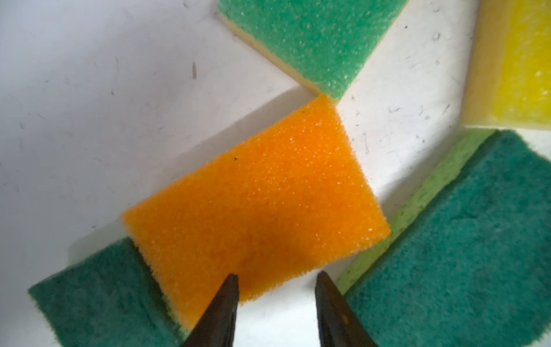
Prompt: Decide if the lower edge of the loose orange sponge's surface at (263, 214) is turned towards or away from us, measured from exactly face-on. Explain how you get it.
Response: Normal (right, down, forward): (-0.10, 0.10, -0.99)
Result: away from us

